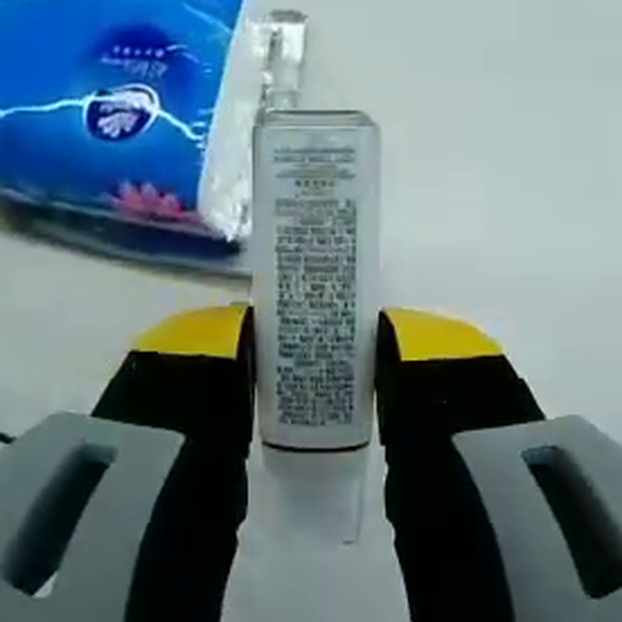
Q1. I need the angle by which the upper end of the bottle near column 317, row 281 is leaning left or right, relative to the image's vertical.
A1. 0 degrees.

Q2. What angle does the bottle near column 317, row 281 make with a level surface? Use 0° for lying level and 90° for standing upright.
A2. 21 degrees.

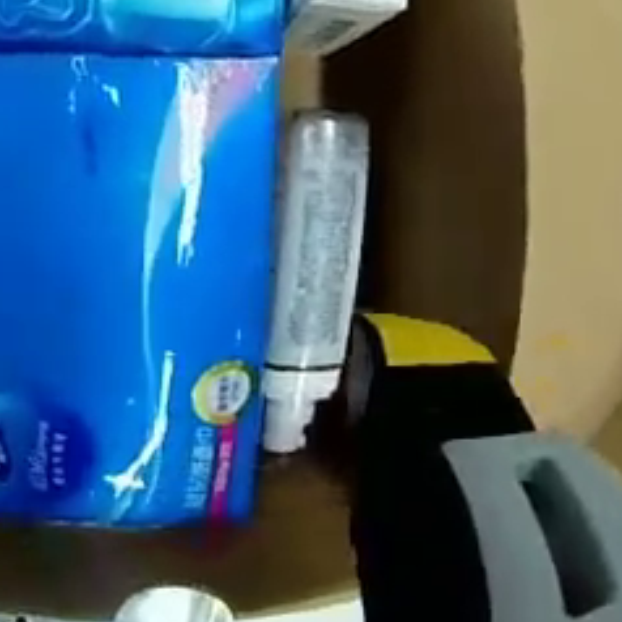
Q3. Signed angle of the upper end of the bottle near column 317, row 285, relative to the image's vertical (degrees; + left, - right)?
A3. -8

